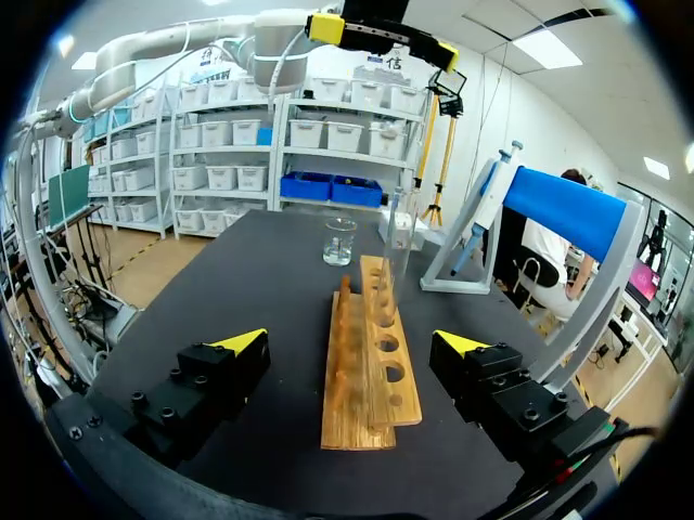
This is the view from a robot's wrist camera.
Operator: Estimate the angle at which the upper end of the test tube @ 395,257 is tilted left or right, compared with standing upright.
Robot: Left by 2 deg.
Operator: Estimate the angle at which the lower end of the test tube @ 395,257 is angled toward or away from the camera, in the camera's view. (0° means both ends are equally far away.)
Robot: Away by 29 deg.
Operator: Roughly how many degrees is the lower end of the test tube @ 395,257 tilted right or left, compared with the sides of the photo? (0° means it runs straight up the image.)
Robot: Left by 11 deg.
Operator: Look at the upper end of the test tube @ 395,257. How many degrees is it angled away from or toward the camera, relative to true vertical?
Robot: Toward by 1 deg.
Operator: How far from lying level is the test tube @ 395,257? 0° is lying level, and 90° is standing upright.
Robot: 88 deg.
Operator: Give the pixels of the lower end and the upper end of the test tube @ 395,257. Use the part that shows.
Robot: 380,327 and 408,187
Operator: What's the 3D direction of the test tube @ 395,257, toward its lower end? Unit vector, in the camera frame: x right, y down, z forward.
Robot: (-0.08, 0.88, 0.48)
